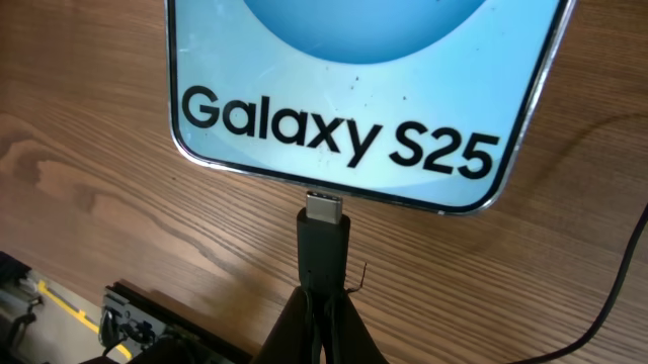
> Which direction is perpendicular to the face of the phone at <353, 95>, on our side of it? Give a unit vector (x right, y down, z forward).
x=-0.17, y=0.28, z=-0.94
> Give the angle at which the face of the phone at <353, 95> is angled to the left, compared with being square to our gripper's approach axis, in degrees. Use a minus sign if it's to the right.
10
